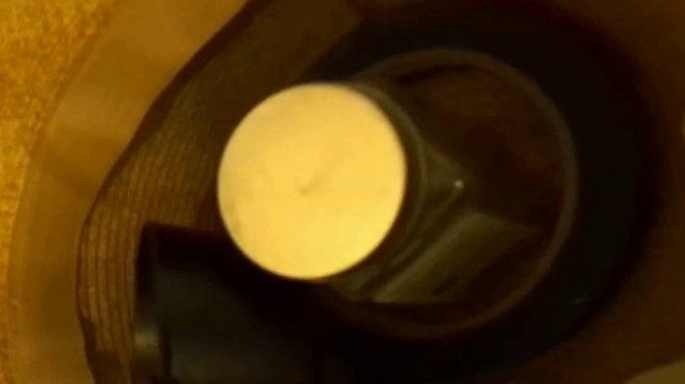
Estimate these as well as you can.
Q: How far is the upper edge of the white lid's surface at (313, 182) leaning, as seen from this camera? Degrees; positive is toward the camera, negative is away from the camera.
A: -2
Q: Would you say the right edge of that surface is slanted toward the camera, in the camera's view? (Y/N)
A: Y
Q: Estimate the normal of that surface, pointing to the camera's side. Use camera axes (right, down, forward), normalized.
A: x=-0.33, y=-0.02, z=-0.94
